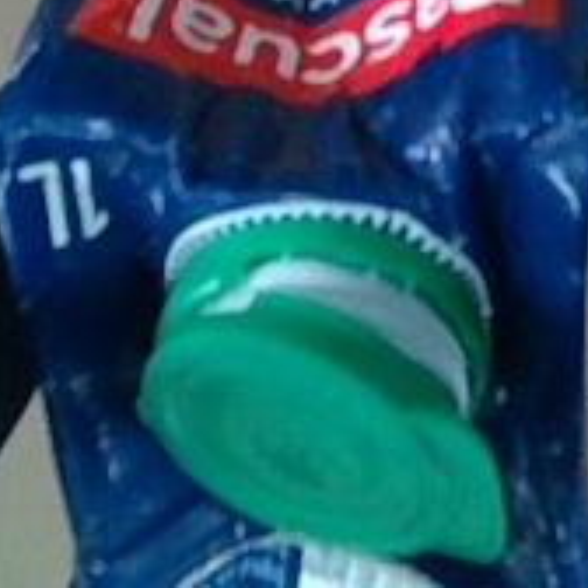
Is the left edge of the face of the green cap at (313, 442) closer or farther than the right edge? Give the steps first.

Normal (right, down, forward): x=-0.36, y=0.74, z=-0.56
Result: Farther

